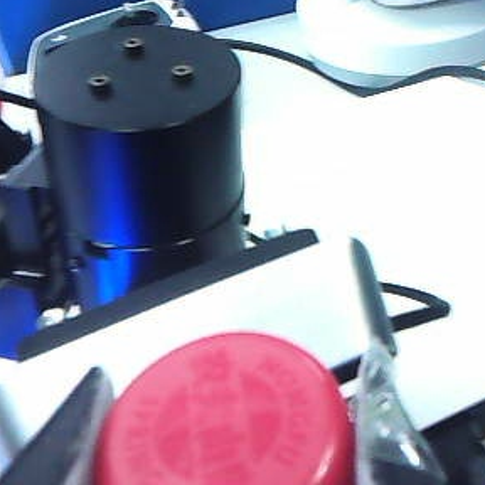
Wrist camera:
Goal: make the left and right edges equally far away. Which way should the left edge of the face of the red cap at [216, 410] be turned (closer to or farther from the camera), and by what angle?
Turn it closer to the camera by 5°
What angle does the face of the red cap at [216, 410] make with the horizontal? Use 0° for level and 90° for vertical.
9°
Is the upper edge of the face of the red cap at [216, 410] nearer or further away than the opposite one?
Further away
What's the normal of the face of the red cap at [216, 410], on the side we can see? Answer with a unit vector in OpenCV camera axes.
x=-0.04, y=-0.72, z=-0.69
